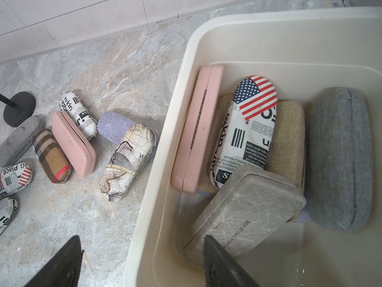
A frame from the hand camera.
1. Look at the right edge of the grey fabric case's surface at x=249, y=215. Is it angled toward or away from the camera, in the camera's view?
Away
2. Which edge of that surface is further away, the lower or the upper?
Lower
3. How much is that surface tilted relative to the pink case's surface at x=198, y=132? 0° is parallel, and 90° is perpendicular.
46°
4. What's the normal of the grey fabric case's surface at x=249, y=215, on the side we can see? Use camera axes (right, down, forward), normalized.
[0.08, 0.45, -0.89]
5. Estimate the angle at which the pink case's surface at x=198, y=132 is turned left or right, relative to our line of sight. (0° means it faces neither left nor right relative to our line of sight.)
Right by 5°
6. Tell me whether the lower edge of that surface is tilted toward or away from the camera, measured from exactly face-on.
Toward
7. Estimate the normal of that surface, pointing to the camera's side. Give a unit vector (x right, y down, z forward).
[0.05, -0.34, -0.94]
